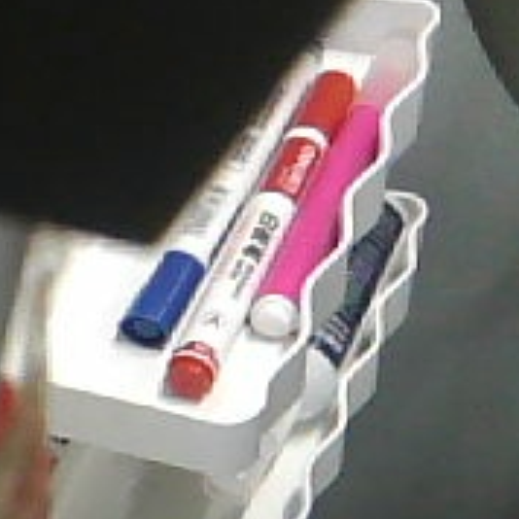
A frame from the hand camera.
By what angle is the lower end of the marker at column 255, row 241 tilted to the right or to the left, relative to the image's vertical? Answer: 26 deg left
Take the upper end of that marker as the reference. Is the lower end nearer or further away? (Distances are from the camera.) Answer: Nearer
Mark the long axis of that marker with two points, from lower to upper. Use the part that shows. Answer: column 177, row 396 and column 338, row 72
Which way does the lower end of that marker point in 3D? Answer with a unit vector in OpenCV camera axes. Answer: x=-0.29, y=0.66, z=-0.69
